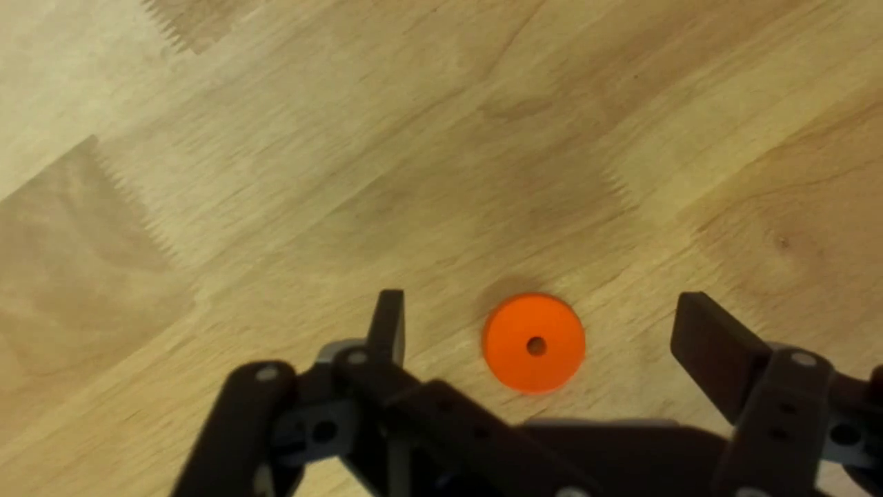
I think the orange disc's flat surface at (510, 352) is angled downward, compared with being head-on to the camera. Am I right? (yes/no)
Yes.

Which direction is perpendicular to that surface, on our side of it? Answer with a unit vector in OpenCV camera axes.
[-0.05, 0.09, -0.99]

